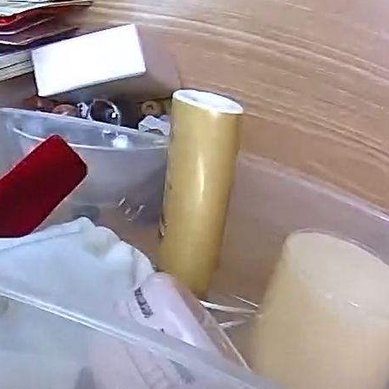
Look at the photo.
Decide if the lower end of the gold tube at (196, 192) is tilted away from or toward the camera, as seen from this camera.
Away
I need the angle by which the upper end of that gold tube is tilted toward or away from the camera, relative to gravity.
3° away
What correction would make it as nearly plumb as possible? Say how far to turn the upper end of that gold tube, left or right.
Turn it 2° right
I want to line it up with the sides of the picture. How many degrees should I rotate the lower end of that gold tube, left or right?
Turn it 7° right
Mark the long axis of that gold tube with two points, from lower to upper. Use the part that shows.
(181, 292) and (207, 91)
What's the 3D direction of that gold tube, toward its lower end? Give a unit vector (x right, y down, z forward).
x=-0.15, y=0.94, z=0.30
